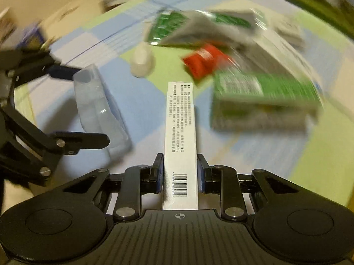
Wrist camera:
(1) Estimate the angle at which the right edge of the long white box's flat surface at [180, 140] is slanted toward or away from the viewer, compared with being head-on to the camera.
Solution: 1 degree toward
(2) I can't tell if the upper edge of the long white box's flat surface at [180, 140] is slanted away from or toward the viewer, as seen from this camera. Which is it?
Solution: Away
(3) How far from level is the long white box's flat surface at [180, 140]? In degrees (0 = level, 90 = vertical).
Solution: 5 degrees
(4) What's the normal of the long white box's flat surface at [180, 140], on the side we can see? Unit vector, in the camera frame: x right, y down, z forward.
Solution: (-0.03, -0.52, -0.85)
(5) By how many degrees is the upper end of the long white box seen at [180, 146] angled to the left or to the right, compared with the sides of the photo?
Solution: 1 degree left
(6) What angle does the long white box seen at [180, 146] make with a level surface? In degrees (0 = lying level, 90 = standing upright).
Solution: 5 degrees
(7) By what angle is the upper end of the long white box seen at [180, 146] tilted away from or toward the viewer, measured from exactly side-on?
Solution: 31 degrees away
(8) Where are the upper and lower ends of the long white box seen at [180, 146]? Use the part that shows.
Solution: [179, 82] and [181, 209]
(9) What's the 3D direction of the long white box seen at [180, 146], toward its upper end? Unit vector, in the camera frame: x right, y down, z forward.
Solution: (-0.01, -0.85, 0.52)
